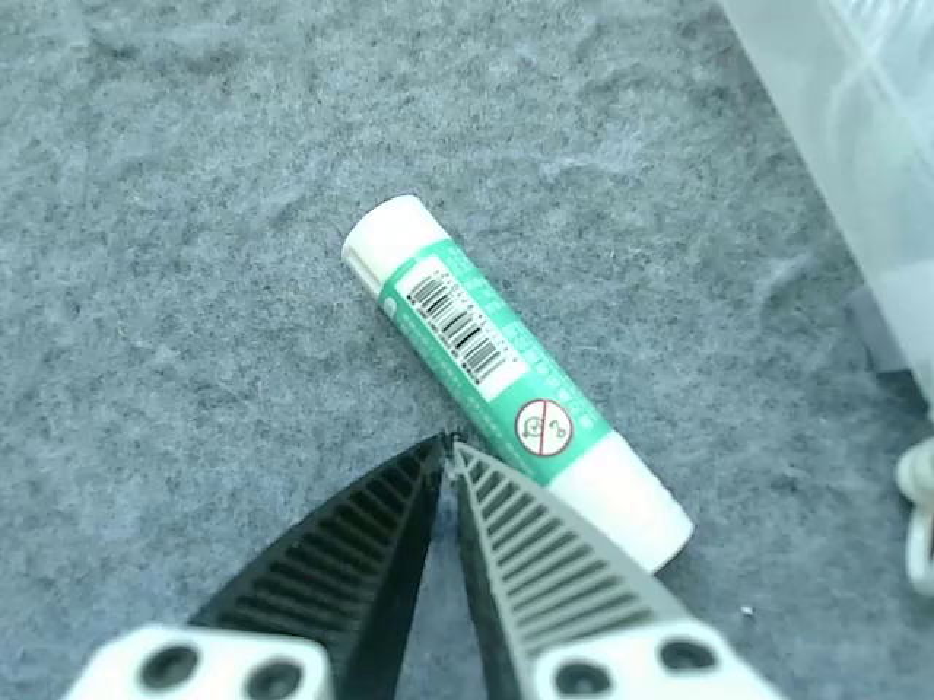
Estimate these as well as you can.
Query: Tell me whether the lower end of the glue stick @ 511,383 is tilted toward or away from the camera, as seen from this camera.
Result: toward
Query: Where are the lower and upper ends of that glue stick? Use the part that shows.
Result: 667,563 and 366,215
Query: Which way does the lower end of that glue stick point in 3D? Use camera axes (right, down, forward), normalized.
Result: [0.63, 0.74, -0.22]
